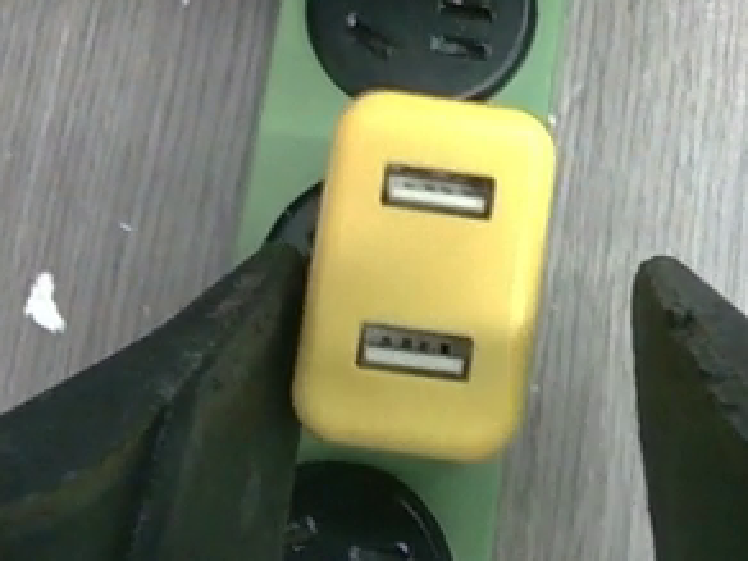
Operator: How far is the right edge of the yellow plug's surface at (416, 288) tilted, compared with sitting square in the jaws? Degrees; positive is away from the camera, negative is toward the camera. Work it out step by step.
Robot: Normal (right, down, forward): x=-0.17, y=0.05, z=-0.98
Line between the fingertips: x=1.00, y=0.01, z=-0.10
Result: -4
